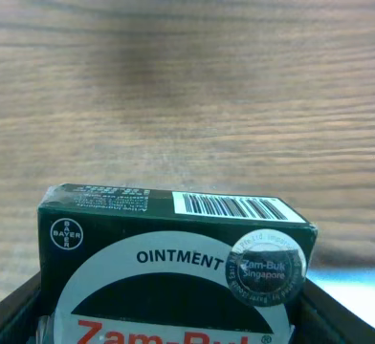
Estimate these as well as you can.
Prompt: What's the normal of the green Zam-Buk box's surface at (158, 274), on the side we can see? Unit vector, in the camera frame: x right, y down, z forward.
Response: x=0.08, y=0.15, z=-0.99

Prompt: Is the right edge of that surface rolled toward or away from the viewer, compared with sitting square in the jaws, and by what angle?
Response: 1° toward

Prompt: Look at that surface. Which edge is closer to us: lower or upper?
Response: Upper

